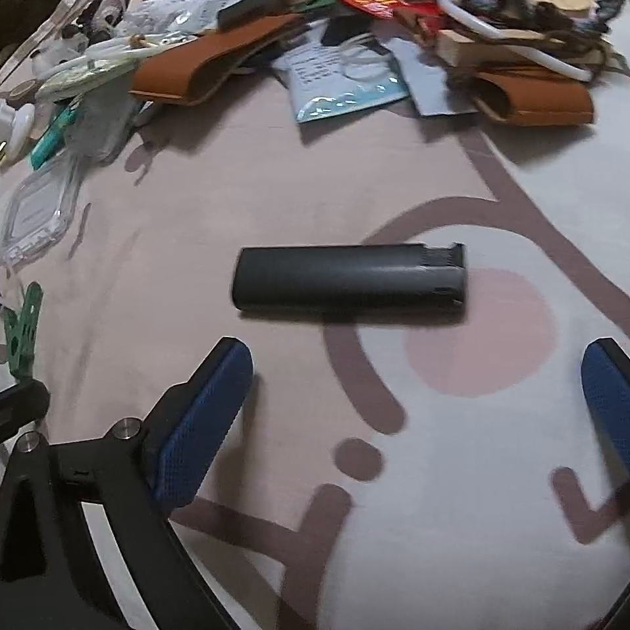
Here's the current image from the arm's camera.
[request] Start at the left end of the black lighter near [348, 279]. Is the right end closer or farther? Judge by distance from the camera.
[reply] Closer
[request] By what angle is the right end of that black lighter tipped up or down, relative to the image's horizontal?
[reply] 1 degree up
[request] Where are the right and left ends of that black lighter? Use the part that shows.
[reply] [466, 276] and [231, 279]
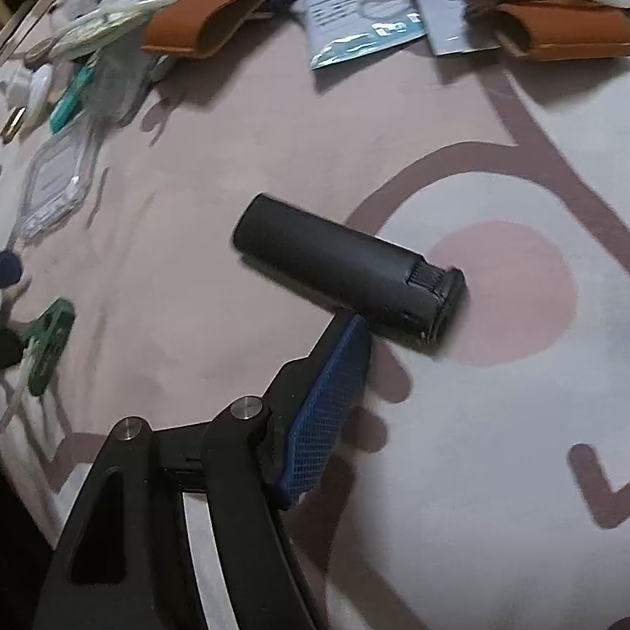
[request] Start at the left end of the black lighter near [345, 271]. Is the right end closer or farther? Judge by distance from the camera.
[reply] Closer
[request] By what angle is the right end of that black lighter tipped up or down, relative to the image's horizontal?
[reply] 25 degrees down
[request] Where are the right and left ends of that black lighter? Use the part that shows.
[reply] [455, 319] and [239, 217]
